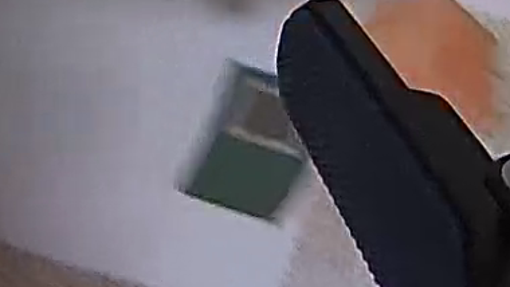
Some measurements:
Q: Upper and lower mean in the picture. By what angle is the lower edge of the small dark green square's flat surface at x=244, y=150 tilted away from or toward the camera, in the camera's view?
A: 4 deg away
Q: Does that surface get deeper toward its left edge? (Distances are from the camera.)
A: no
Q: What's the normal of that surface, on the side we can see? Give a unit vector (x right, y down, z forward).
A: (0.18, 0.05, -0.98)
